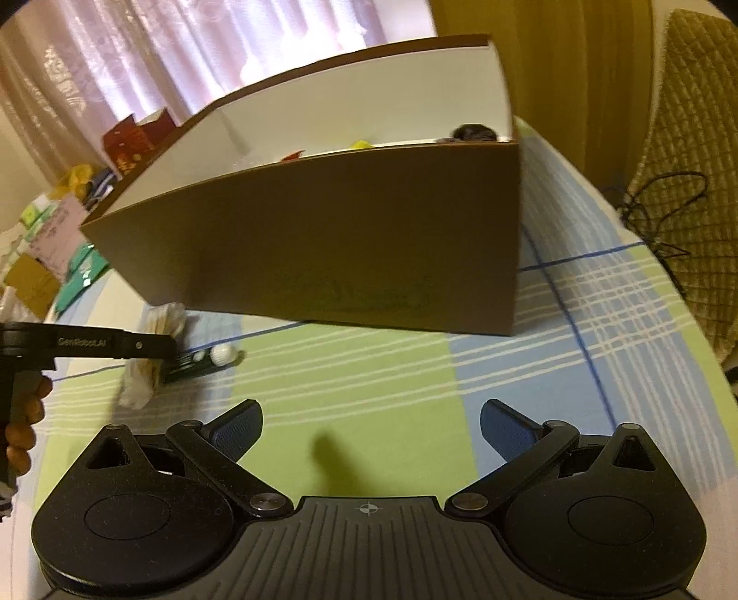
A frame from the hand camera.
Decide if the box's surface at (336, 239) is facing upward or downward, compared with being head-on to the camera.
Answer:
Down.
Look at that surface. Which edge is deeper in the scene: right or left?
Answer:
Left.
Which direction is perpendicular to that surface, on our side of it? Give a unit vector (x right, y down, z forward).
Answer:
x=-0.27, y=0.79, z=-0.54
